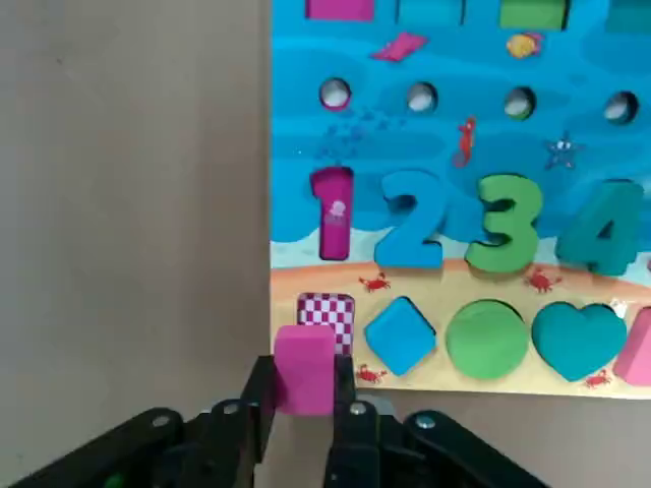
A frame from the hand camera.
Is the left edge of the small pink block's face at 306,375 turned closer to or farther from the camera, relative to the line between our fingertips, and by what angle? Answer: Closer to the camera by 2 degrees
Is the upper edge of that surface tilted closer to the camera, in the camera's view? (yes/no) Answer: Yes
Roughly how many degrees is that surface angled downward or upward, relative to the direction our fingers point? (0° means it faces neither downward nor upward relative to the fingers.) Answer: Downward by 1 degree
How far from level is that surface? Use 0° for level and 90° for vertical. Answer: 7 degrees
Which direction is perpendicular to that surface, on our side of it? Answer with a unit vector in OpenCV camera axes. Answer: [0.02, 0.12, -0.99]
